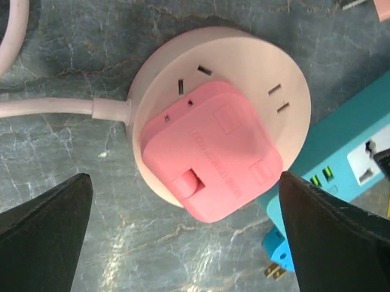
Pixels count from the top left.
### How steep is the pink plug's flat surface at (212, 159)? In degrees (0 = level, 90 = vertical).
4°

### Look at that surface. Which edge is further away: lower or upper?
Lower

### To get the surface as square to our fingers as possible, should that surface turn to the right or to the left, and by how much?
Turn it left by 13°

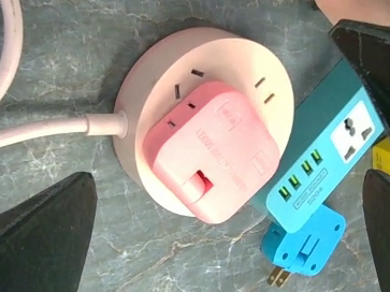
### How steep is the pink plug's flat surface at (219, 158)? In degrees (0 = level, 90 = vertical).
3°

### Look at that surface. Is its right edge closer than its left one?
No

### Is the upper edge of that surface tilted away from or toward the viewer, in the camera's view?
Toward

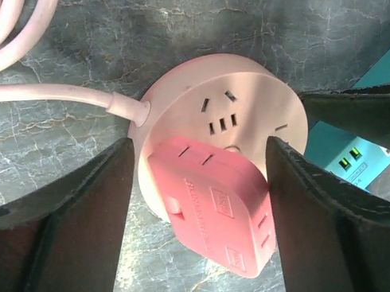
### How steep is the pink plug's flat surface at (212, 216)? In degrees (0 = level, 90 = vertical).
62°

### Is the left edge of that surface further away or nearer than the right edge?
Further away

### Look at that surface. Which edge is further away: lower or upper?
Lower

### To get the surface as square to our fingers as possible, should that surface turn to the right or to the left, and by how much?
Turn it right by 43°

